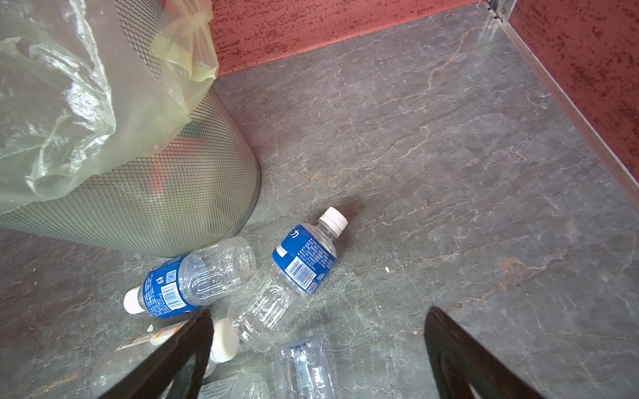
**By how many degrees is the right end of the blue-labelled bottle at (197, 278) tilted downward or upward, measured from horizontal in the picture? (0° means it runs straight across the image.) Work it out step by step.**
Ends: right (253, 253); left (125, 311)
Result: 24 degrees upward

